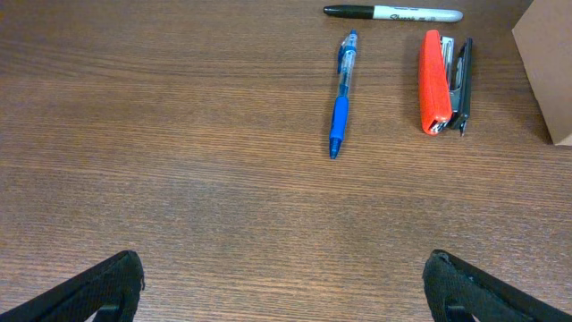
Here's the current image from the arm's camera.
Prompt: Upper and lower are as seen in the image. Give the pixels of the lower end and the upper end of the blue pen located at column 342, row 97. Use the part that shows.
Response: column 334, row 159 and column 350, row 29

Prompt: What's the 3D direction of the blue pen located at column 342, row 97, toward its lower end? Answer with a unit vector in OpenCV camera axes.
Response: [-0.19, 0.86, -0.47]

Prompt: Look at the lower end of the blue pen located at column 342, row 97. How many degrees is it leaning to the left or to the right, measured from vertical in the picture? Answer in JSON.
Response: {"direction": "left", "degrees": 7}

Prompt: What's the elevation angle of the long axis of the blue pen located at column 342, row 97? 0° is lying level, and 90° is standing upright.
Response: 2 degrees.

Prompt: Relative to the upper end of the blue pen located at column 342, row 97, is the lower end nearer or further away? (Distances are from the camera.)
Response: Nearer.

